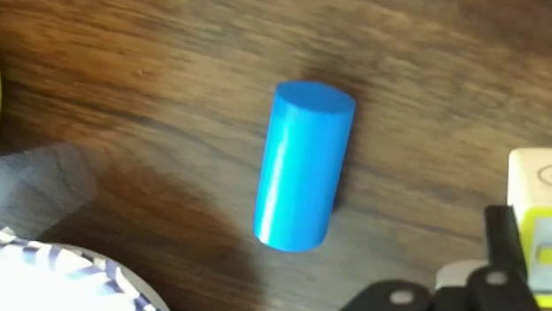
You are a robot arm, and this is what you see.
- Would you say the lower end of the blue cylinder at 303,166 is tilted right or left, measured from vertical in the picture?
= Left
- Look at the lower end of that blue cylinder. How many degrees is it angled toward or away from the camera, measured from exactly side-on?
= Away by 27°
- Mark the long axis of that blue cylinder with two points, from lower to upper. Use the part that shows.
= 287,251 and 319,83
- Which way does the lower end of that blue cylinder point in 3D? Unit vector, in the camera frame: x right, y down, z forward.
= (-0.15, 0.89, 0.44)
